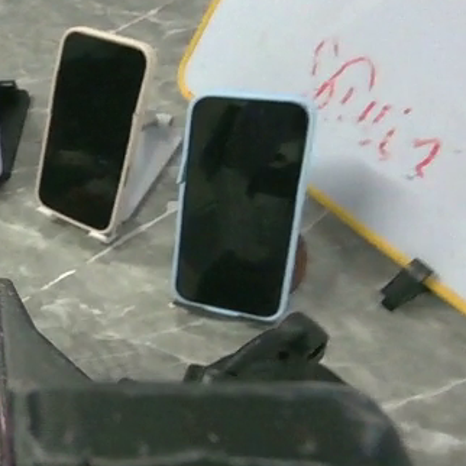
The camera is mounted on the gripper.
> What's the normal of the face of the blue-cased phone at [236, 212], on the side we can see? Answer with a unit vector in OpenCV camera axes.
[-0.17, 0.33, -0.93]
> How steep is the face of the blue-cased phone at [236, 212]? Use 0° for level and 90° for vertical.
55°
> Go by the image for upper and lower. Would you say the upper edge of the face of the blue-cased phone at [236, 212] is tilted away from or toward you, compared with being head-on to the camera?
Toward
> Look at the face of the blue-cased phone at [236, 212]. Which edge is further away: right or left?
Left
